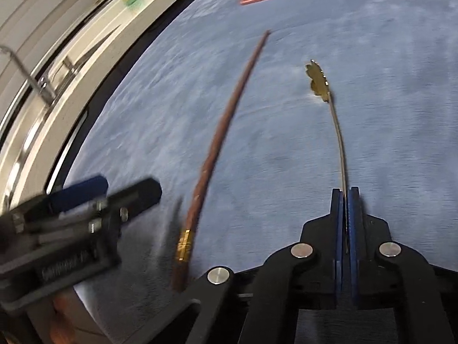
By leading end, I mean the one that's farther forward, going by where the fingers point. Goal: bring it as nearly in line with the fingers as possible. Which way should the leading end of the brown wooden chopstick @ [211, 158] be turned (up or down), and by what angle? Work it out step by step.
Ends: upper [268, 30]; lower [176, 291]
Axis, lower to upper (right, down, forward): (0.29, -0.88, 0.39)
Fingers: (0.40, -0.39, 0.83)
Result: turn it 38 degrees down
